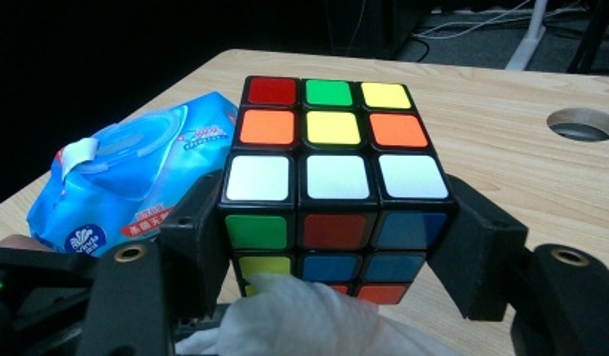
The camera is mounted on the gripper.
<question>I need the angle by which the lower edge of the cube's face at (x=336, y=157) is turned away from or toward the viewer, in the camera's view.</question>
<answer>41° toward</answer>
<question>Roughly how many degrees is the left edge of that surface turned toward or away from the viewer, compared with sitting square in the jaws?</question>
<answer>2° toward</answer>
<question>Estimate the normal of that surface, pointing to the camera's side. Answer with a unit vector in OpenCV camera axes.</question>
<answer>(0.06, -0.60, -0.80)</answer>
